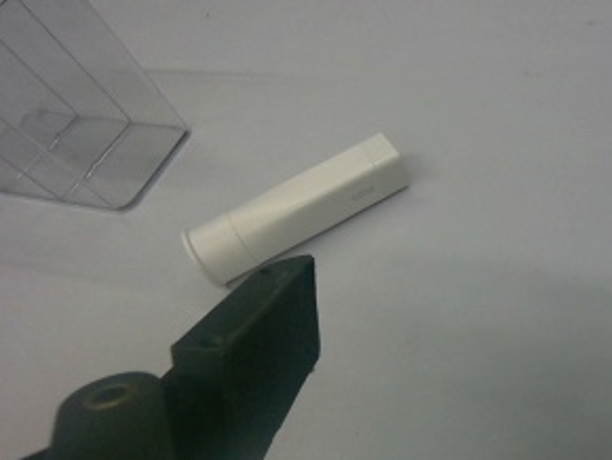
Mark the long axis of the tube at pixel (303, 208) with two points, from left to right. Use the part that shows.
(197, 266) and (400, 155)
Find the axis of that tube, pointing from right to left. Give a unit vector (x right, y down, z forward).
(-0.86, 0.51, 0.00)
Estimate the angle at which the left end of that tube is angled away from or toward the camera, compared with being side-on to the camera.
toward by 1°
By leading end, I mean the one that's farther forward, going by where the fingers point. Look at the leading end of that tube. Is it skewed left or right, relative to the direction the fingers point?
right
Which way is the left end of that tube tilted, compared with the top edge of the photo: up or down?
down
